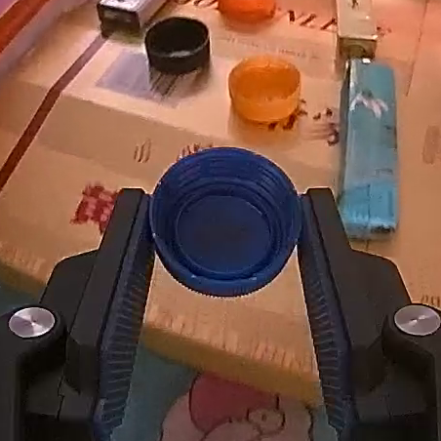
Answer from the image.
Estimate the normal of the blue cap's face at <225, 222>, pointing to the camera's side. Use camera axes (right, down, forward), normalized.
x=-0.15, y=-0.14, z=-0.98
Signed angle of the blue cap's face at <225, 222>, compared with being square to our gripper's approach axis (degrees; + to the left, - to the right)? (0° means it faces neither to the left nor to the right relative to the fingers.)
10
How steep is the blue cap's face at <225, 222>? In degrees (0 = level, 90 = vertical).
25 degrees
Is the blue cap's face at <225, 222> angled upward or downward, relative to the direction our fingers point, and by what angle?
Upward by 39 degrees
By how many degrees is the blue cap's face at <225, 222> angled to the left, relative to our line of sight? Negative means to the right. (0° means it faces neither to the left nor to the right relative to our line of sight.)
8
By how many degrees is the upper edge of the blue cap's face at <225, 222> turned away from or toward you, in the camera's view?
Away from me by 8 degrees
